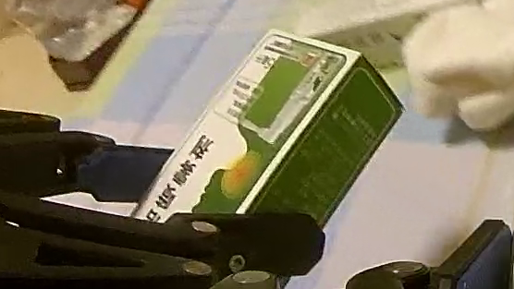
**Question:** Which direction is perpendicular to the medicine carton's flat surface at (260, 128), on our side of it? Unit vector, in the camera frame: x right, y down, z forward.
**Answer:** (-0.59, -0.57, -0.58)

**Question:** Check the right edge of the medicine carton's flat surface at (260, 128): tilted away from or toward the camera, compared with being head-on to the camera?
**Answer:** toward

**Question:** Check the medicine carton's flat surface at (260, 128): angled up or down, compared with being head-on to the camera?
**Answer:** up

